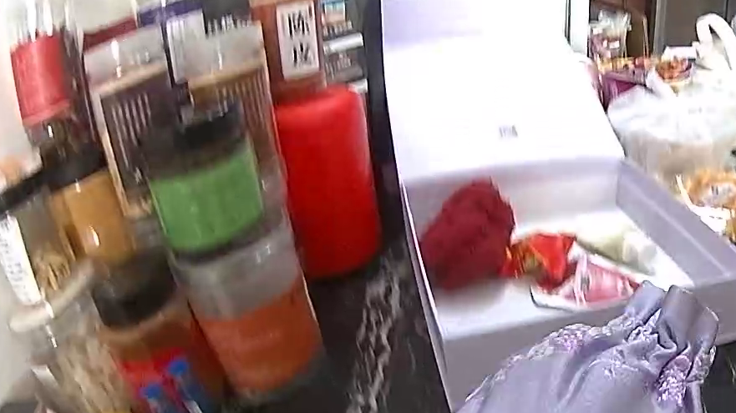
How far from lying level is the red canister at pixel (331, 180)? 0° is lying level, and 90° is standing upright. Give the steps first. Ends: lower (349, 272); upper (317, 87)
Axis, upper to lower (right, down, forward): x=0.16, y=0.91, z=0.37
Up: x=-0.16, y=-0.89, z=-0.42
Result: 87 degrees
